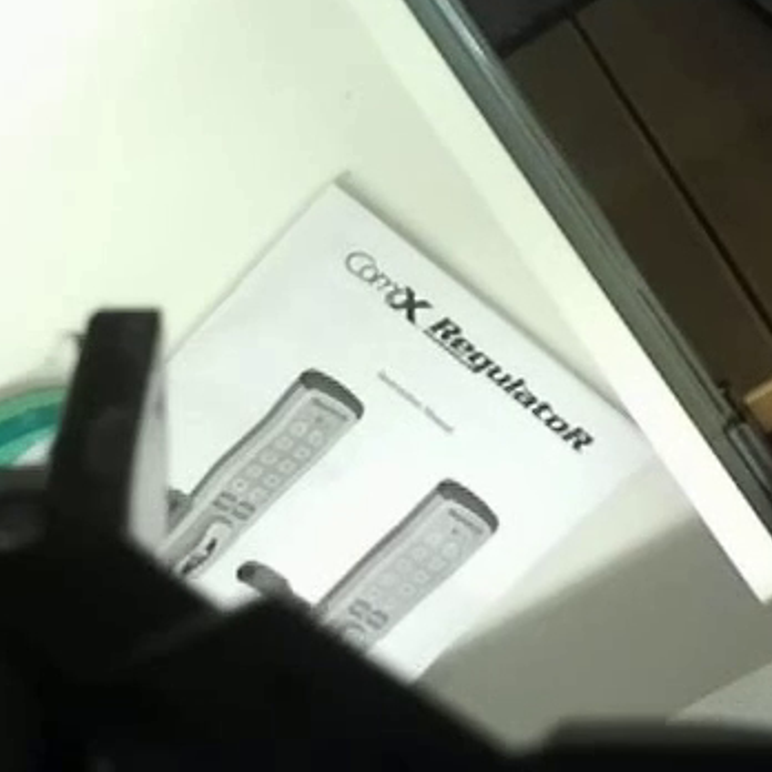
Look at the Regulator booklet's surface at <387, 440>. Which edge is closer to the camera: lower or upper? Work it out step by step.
Normal (right, down, forward): x=0.00, y=0.46, z=-0.89
Result: The upper edge

